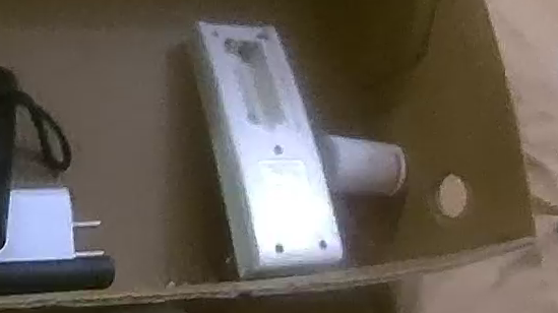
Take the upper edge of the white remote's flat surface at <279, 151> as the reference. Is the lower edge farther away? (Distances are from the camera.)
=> no
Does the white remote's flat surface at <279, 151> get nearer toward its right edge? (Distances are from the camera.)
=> no
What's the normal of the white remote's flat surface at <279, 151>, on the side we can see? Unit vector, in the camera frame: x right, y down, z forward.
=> (0.46, -0.48, -0.75)
